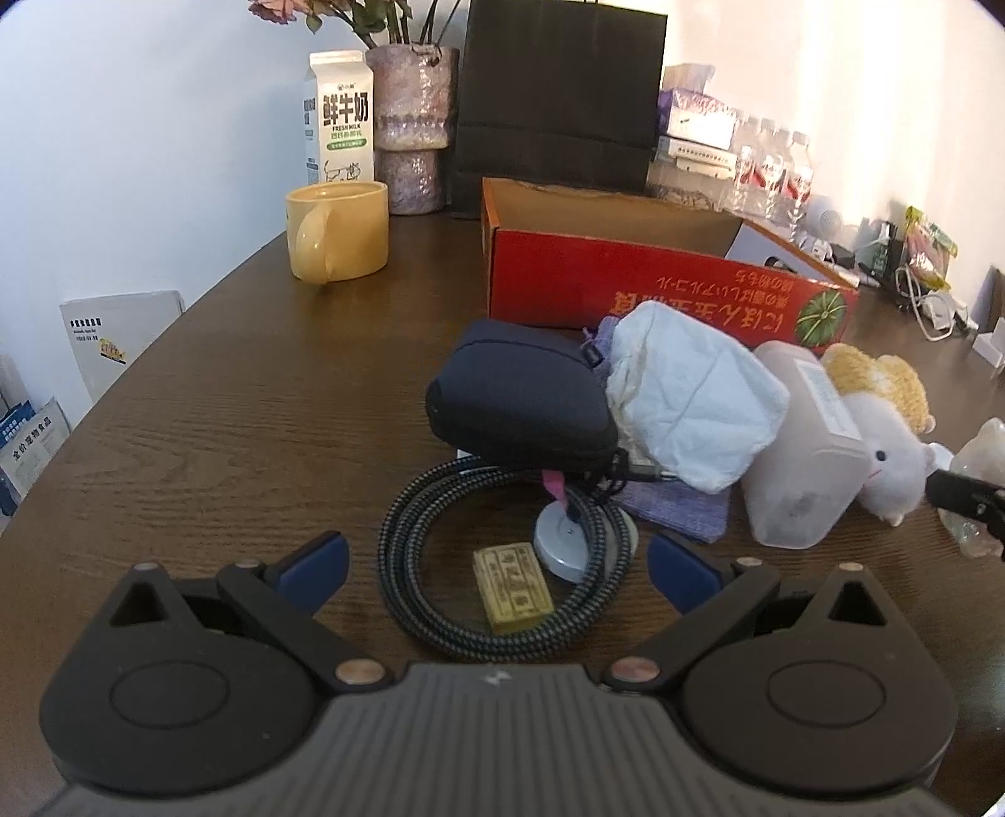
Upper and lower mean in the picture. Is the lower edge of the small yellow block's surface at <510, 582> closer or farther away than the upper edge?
Closer
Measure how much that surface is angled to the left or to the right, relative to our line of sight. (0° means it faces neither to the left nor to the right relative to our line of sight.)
Right by 6°
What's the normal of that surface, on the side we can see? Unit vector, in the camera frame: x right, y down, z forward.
x=0.07, y=-0.81, z=-0.58
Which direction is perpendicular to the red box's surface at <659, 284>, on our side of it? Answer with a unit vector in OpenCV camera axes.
x=0.06, y=0.64, z=-0.77
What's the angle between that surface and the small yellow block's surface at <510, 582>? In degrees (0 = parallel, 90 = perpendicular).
86°
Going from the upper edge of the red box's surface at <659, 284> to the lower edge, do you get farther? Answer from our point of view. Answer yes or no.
Yes
